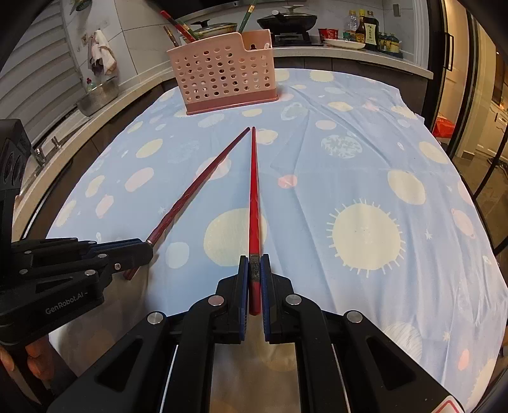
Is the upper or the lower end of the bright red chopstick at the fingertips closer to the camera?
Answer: lower
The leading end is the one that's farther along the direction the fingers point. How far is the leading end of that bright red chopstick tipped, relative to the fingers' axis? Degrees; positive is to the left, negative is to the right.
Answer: 0
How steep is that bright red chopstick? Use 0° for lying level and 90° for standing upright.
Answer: 6°
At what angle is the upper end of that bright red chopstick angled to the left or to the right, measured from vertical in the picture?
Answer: 0°
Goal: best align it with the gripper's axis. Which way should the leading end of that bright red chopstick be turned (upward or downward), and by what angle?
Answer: turn it 32° down
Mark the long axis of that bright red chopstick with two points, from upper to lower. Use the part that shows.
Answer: (x=254, y=126) and (x=254, y=315)
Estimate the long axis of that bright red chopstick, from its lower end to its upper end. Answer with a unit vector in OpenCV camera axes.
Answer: (0.00, -0.70, 0.71)
